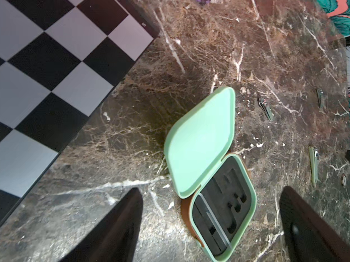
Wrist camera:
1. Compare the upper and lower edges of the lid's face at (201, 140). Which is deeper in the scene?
lower
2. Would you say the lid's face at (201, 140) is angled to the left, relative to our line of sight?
nope
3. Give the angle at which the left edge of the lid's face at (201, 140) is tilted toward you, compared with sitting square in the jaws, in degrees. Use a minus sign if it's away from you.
51
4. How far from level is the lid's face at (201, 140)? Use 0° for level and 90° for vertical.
30°
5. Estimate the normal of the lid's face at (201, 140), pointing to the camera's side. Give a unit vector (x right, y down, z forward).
(0.68, 0.45, -0.59)
